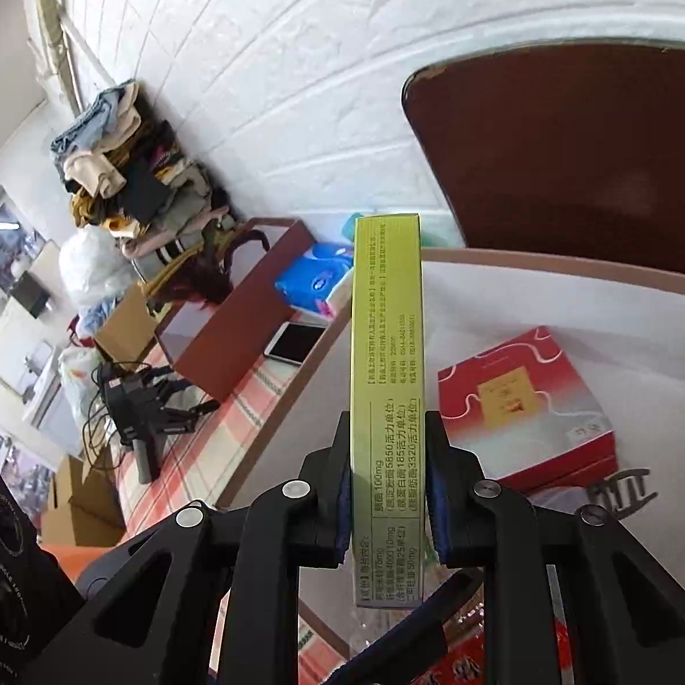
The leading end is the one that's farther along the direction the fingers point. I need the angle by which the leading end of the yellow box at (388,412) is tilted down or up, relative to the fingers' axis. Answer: 60 degrees up
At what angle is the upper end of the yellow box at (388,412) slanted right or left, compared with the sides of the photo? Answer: 1 degree right
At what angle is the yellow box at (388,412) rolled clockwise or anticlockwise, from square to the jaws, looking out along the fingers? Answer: 0 degrees
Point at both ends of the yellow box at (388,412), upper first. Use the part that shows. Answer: (389,214) and (386,607)
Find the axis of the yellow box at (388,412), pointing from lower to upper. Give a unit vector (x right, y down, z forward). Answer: (0.04, -0.98, 0.22)
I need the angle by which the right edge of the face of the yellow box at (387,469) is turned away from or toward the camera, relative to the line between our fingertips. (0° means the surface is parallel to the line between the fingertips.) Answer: 4 degrees toward
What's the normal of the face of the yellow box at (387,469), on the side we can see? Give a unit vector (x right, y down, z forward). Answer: (-0.18, -0.24, -0.95)
